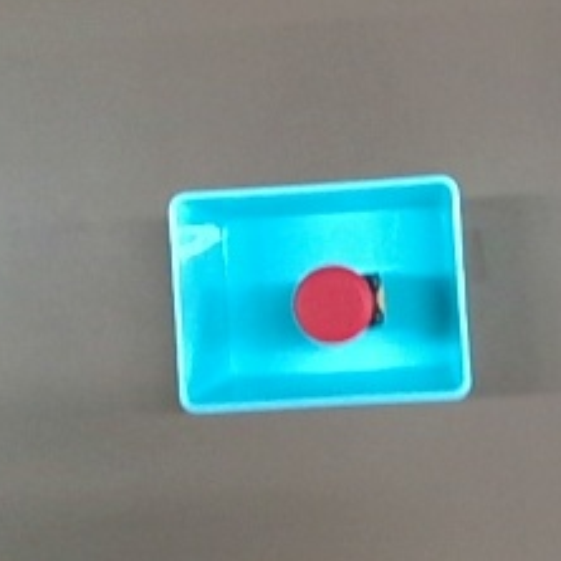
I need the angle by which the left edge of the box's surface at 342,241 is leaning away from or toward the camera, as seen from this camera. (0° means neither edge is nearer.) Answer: Away by 7 deg
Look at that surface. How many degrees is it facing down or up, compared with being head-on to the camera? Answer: Up by 2 deg
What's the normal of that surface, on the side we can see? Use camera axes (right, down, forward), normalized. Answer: x=-0.18, y=0.00, z=-0.98
